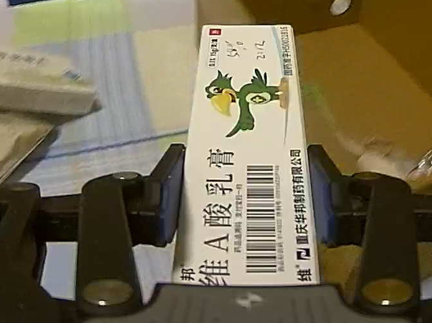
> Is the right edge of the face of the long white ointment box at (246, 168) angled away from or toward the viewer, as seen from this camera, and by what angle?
0°
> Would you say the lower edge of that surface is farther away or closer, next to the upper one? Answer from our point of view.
closer
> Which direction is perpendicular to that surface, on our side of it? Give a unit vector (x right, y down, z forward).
[-0.04, -0.60, -0.80]
